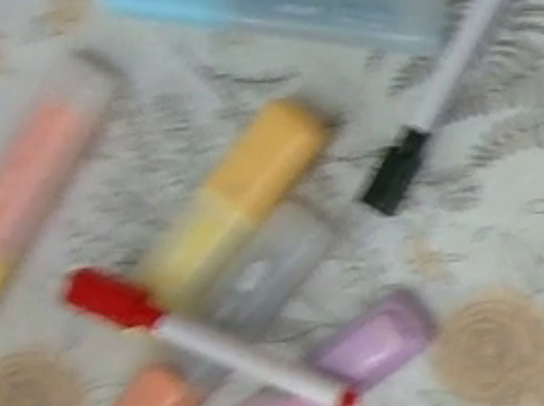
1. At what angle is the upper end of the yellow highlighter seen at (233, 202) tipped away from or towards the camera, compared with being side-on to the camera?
towards the camera by 20 degrees
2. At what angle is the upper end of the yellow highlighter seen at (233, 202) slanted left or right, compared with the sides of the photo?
right by 38 degrees
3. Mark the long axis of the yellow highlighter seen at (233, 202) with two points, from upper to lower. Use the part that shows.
(306, 107) and (156, 302)
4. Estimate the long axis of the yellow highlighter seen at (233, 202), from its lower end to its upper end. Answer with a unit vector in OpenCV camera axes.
x=0.55, y=-0.77, z=-0.33
